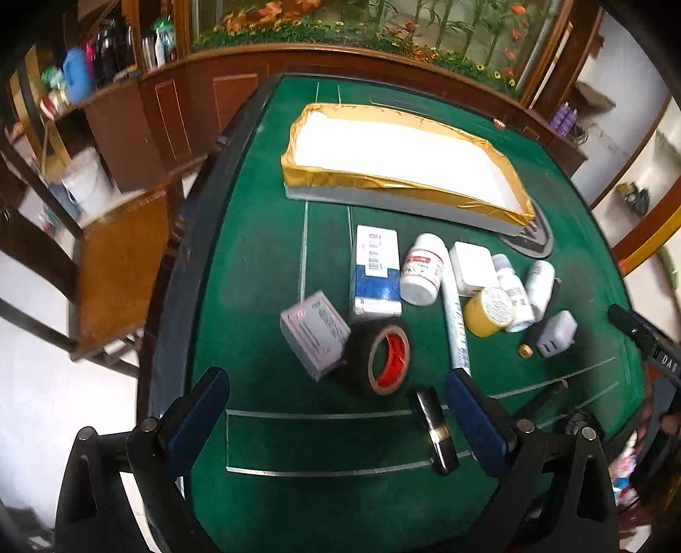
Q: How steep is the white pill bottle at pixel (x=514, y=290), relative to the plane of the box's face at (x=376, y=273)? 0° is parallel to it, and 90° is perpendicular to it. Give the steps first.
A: Ends: upper (x=496, y=254); lower (x=530, y=327)
Axis, lower to upper (right, down, forward): [-0.12, -0.80, 0.58]
Other normal: [0.13, -0.48, -0.87]
Result: 8 degrees
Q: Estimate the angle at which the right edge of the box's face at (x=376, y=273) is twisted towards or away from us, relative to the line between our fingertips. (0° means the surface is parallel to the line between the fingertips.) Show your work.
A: Normal (right, down, forward): [0.13, -0.48, -0.87]
Line between the fingertips: [1.00, 0.01, 0.03]
Result: away by 6 degrees
